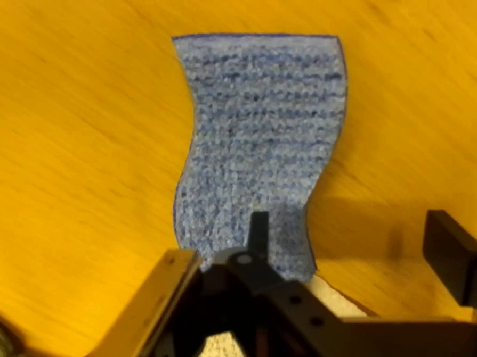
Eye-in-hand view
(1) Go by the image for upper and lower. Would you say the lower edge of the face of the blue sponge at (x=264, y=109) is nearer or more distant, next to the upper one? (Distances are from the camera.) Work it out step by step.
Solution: Normal (right, down, forward): [-0.14, 0.37, -0.92]
Result: More distant.
